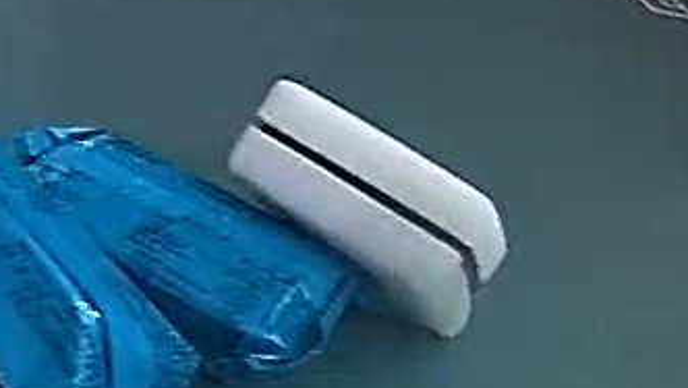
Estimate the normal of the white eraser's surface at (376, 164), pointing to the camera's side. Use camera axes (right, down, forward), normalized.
[-0.15, -0.31, -0.94]
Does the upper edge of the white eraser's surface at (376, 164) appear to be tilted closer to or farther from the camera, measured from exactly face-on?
farther from the camera
